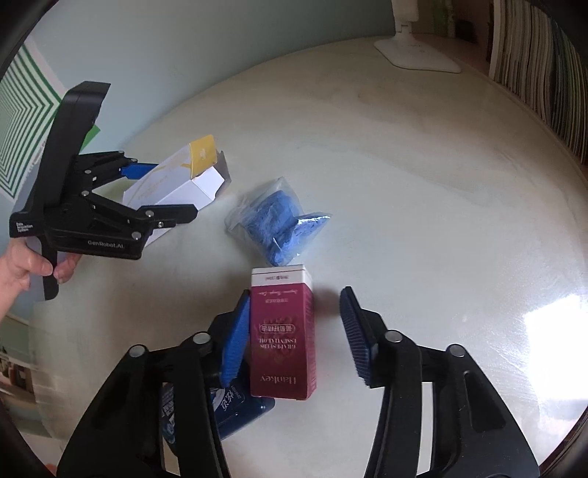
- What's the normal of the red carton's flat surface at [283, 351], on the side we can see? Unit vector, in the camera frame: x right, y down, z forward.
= (-0.24, -0.42, -0.87)
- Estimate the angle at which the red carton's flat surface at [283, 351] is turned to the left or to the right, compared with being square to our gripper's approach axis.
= to the left by 18°
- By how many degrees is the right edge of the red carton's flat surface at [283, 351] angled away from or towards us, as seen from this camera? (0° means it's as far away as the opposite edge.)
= towards us by 17°
